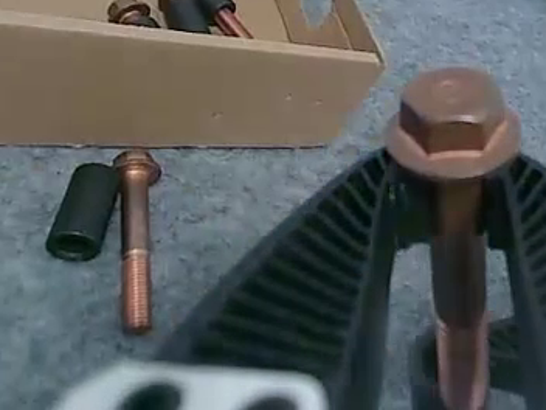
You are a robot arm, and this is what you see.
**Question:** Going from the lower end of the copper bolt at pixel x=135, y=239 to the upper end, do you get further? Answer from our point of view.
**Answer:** Yes.

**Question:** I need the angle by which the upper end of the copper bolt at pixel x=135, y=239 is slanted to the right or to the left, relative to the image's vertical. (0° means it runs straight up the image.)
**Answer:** 0°.

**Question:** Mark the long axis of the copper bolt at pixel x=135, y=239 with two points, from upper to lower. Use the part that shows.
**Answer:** x=135, y=149 and x=135, y=334

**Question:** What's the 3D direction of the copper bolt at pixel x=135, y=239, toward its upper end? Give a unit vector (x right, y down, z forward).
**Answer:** x=-0.14, y=-0.88, z=0.46

